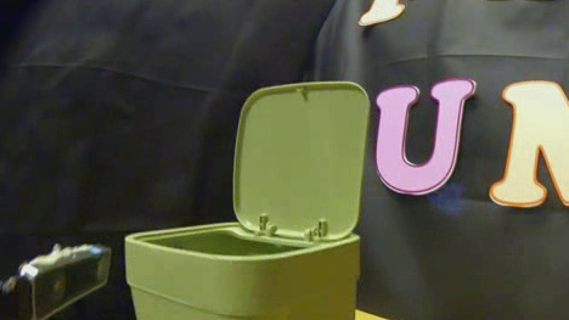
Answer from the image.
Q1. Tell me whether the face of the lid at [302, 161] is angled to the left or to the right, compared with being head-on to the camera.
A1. To the left.

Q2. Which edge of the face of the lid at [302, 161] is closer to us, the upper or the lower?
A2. The lower edge.

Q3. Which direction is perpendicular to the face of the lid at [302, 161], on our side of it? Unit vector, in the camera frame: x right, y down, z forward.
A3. (-0.57, -0.14, -0.81)

